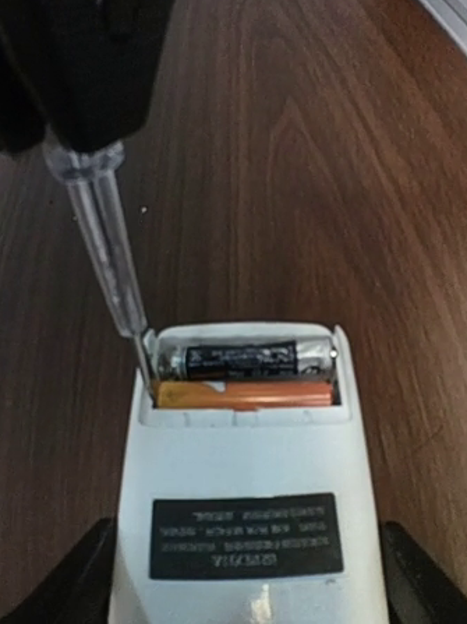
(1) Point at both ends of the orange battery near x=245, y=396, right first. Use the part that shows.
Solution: x=332, y=393 and x=158, y=397
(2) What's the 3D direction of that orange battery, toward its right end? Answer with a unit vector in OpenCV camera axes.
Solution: (1.00, -0.03, -0.04)
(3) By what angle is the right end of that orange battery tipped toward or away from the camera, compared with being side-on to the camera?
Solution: 1° toward.
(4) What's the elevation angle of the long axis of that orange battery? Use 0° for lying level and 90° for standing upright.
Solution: 20°.
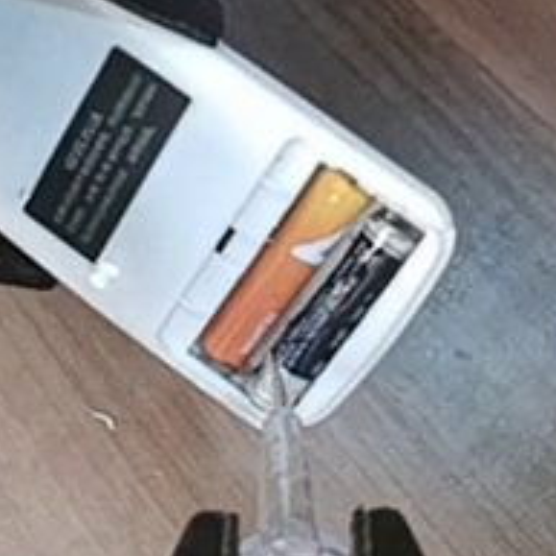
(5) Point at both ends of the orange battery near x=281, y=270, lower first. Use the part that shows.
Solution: x=214, y=364 and x=347, y=176
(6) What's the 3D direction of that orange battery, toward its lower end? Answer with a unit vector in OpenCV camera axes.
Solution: (-0.54, 0.76, 0.37)
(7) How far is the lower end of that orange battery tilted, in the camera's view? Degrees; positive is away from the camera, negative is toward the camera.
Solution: 21
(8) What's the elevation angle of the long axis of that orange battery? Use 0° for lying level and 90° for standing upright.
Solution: 24°.
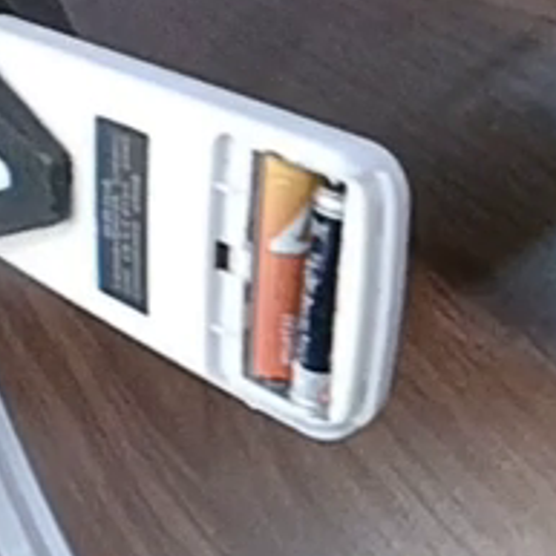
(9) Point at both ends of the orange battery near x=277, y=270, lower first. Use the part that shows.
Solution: x=269, y=383 and x=288, y=156
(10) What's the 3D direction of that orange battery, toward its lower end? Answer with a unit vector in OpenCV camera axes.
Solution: (-0.08, 0.90, 0.42)
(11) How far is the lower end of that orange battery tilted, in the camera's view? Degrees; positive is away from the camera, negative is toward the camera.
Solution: 25
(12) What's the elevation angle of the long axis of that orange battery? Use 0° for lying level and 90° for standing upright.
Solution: 27°.
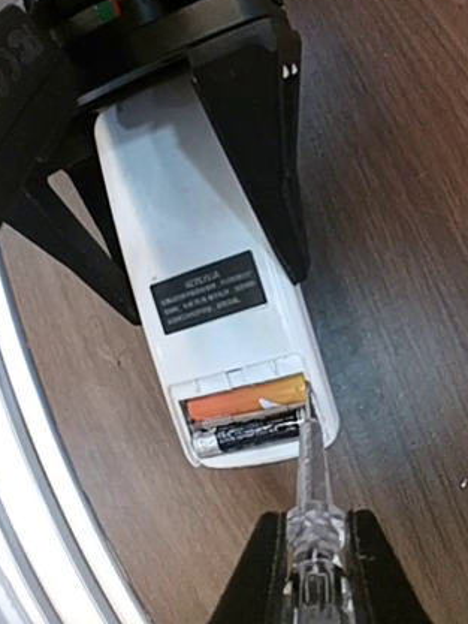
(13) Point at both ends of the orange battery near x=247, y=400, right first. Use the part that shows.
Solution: x=307, y=387 and x=187, y=412
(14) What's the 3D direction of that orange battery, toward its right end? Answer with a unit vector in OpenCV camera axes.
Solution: (0.92, -0.24, -0.32)
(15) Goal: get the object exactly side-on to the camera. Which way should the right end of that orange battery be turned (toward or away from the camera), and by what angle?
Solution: Turn it 20° away from the camera.
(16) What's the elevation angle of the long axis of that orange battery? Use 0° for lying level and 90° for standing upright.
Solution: 17°.
